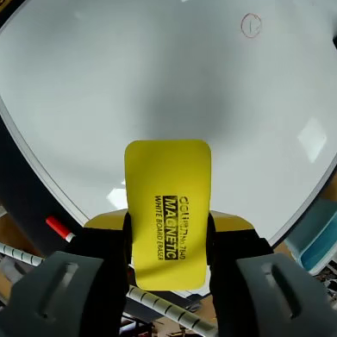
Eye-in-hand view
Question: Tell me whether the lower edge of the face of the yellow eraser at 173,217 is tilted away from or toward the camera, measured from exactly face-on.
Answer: Away from the camera.

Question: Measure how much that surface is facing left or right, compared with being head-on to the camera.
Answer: 0°.

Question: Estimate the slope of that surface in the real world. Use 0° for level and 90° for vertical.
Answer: 8°.

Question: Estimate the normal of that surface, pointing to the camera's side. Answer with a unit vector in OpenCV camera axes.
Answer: (-0.03, 0.11, -0.99)

